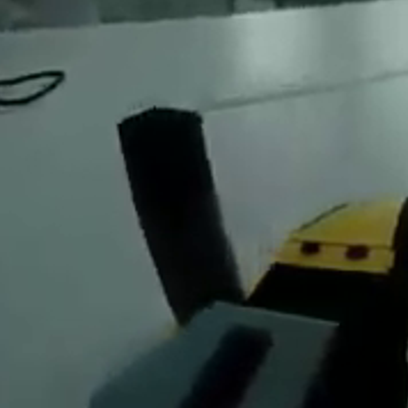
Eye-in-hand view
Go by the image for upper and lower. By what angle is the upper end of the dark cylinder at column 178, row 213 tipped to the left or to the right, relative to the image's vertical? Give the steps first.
Ends: upper column 153, row 108; lower column 214, row 314
Result: left by 17 deg
